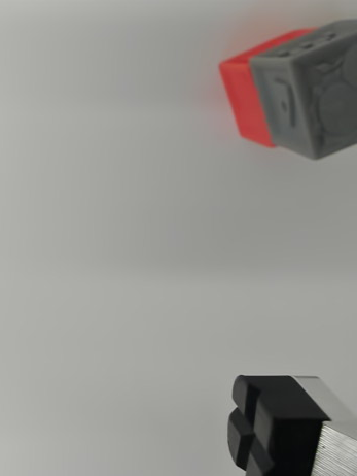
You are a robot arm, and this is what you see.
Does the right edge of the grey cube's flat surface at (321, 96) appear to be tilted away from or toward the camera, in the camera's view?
away
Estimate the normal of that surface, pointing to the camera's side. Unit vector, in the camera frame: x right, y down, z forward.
x=0.30, y=0.27, z=-0.91
